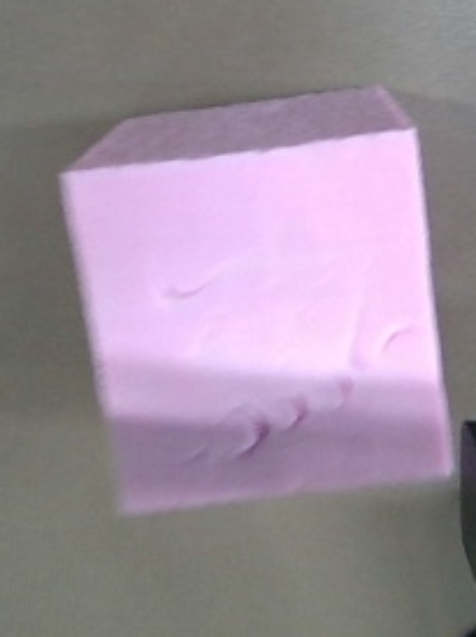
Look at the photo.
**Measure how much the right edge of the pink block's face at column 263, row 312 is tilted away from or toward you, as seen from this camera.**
1 deg toward

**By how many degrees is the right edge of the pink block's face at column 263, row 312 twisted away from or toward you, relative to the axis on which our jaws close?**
2 deg toward

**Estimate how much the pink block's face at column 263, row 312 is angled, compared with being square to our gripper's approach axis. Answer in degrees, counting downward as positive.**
1

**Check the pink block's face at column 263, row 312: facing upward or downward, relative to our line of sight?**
Down

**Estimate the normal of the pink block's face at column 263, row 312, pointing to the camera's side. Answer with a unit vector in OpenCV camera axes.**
[-0.04, 0.36, -0.93]

